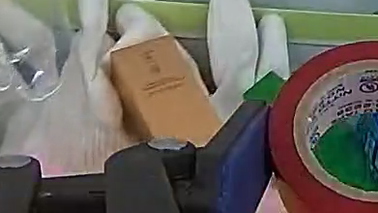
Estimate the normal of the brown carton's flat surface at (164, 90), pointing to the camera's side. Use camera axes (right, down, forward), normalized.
[-0.01, -0.59, -0.81]
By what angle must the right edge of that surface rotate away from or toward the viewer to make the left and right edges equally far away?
Turn it 2° away from the viewer.
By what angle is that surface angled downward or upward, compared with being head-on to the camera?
37° up.
